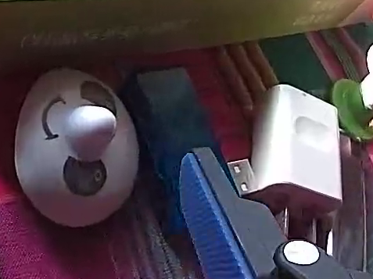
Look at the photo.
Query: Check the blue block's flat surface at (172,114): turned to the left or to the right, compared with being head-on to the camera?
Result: right
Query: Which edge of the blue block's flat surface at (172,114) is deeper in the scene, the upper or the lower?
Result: upper
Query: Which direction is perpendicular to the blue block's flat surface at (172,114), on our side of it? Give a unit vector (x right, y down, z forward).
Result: x=0.46, y=-0.43, z=-0.78
